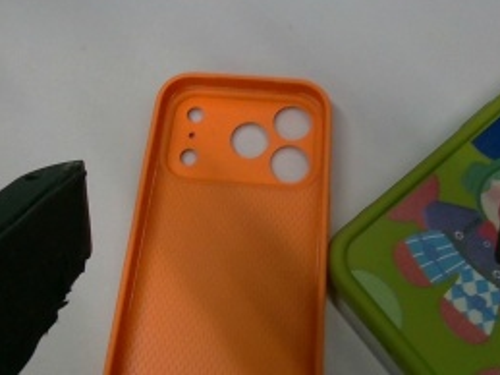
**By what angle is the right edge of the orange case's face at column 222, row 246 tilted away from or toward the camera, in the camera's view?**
Toward by 7 deg.

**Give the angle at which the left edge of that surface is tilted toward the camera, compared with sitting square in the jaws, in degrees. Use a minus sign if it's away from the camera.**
-4

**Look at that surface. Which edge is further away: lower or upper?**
Upper.

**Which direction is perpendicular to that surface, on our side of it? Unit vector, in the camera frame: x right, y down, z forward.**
(-0.07, -0.29, -0.95)

